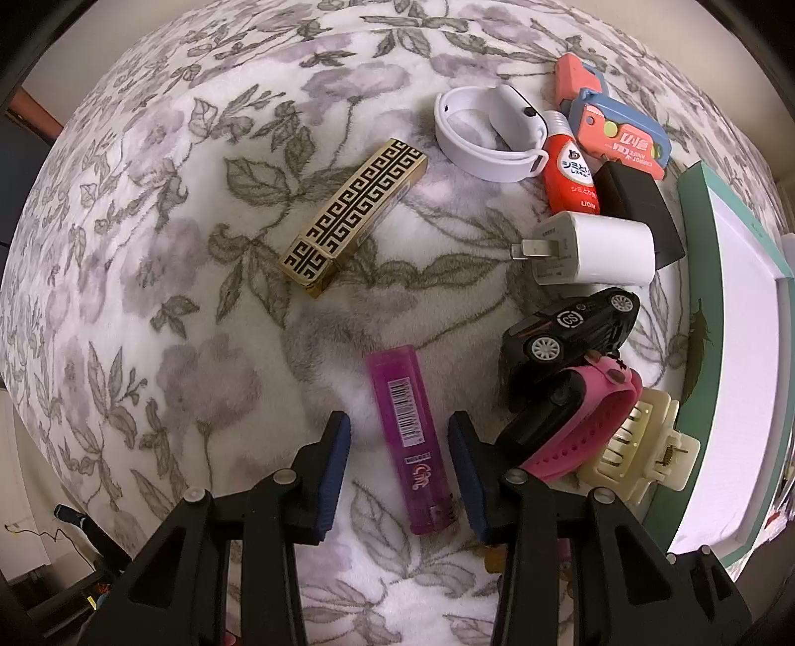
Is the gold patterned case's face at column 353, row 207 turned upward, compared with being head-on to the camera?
Yes.
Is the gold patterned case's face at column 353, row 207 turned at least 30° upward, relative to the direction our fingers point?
No.
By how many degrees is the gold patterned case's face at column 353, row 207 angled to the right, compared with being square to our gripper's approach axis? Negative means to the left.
-1
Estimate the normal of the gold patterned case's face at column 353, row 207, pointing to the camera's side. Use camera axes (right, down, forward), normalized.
[0.01, -0.11, -0.99]
